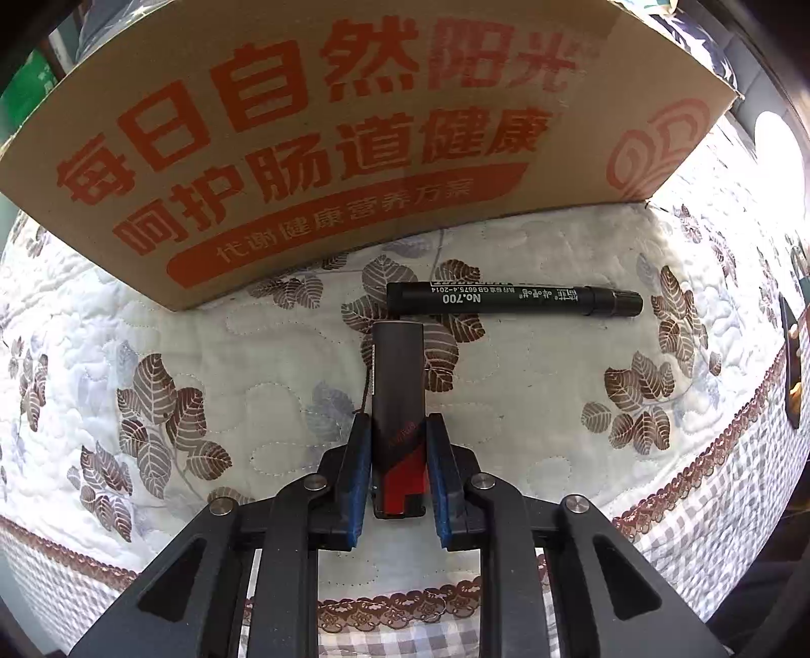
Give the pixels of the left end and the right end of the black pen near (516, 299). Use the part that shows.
(386, 299) and (642, 304)

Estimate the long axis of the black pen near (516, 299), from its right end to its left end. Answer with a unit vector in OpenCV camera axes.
x=-1.00, y=0.03, z=-0.09

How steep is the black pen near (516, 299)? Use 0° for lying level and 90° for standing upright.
1 deg.

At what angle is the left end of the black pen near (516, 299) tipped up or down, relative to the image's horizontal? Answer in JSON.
{"direction": "up", "degrees": 1}

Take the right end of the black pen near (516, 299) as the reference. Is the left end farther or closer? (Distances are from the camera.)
Closer.

